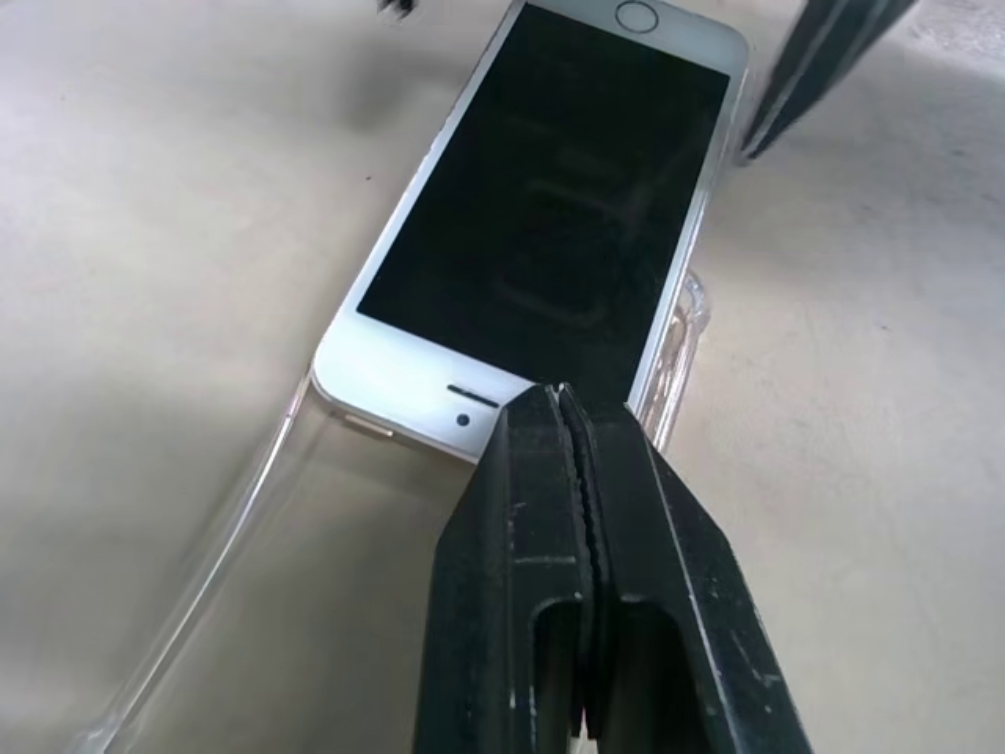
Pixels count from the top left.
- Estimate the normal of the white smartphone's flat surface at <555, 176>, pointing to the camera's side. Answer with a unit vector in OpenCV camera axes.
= [0.09, -0.36, -0.93]
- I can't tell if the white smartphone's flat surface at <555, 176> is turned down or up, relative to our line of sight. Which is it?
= up
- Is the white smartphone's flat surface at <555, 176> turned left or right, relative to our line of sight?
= right
